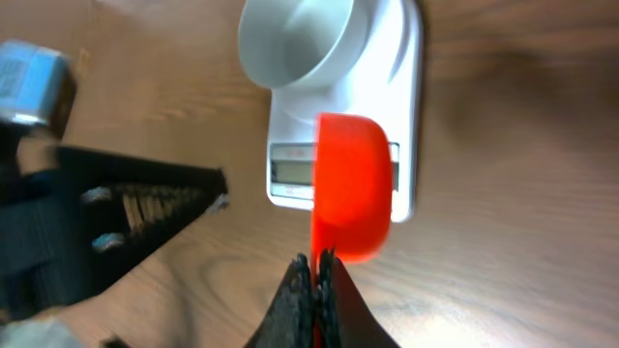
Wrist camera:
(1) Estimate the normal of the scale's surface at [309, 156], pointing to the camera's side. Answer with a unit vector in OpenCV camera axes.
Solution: x=-0.59, y=0.00, z=-0.81
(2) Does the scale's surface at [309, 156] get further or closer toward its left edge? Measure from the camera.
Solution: further
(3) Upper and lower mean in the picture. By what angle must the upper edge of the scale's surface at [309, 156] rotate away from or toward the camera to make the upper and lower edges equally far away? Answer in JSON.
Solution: {"turn": "toward", "degrees": 3}
